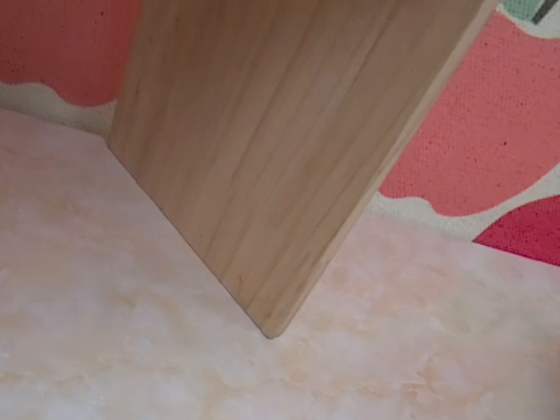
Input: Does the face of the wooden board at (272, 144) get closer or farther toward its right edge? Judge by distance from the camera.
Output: Closer
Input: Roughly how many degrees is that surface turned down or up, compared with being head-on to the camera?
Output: 5° down
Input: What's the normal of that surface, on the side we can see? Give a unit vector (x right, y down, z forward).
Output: [-0.64, 0.11, -0.76]
